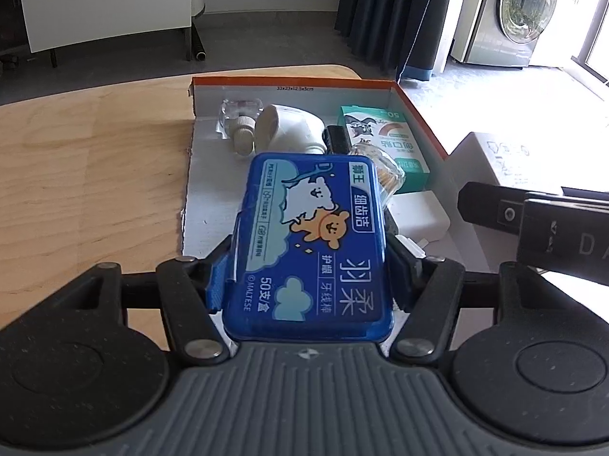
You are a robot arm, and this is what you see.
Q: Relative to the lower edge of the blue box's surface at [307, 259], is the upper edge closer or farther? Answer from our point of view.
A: farther
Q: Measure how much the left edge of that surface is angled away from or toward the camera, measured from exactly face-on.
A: 0°
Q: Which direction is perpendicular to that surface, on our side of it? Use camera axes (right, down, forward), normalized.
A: [-0.01, -0.57, -0.82]
